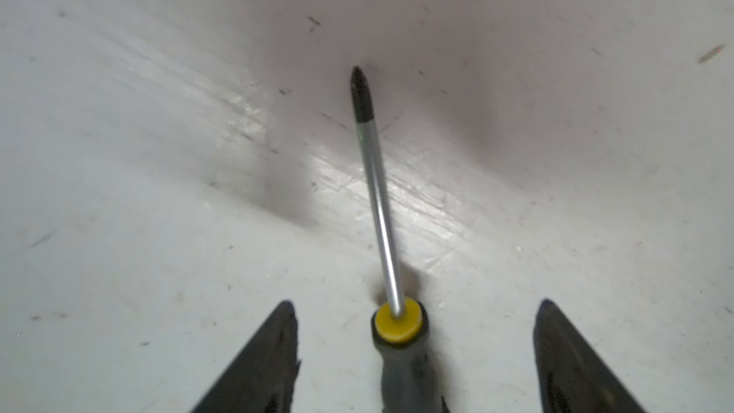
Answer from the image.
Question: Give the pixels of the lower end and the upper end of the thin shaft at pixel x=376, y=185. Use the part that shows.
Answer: x=399, y=318 and x=356, y=67

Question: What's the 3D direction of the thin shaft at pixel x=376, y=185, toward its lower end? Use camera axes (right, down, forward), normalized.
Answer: (0.17, 0.80, 0.58)

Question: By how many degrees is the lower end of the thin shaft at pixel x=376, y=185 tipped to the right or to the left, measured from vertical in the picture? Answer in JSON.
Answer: {"direction": "right", "degrees": 10}

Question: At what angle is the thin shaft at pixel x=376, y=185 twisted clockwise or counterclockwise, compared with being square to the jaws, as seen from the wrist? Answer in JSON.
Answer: {"direction": "CCW", "degrees": 7}

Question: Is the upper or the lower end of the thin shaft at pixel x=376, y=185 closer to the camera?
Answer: upper

